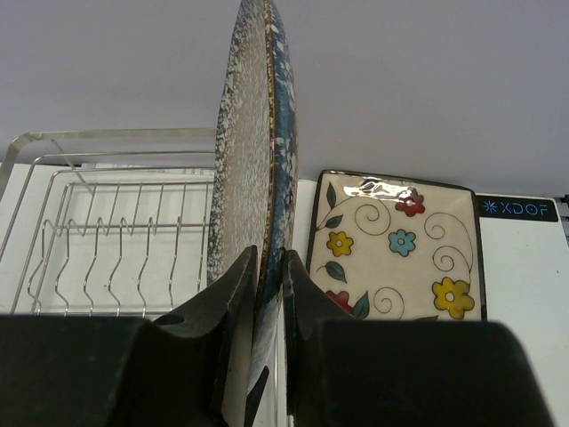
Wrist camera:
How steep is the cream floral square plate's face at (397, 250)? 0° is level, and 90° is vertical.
1 degree

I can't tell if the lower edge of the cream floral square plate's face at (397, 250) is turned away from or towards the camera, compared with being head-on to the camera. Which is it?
towards

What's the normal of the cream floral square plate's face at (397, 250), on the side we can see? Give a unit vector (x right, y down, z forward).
[-0.02, -0.40, -0.92]

